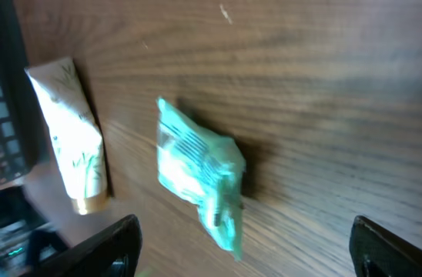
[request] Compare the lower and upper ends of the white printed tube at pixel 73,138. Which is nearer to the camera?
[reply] Upper
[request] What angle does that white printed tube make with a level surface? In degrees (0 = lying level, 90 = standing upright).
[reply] 2°
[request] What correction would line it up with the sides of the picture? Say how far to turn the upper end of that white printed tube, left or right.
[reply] Turn it right by 16°
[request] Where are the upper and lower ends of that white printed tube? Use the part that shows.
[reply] 50,58 and 95,211
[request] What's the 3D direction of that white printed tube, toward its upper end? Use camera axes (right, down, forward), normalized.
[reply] [-0.07, -0.93, -0.37]
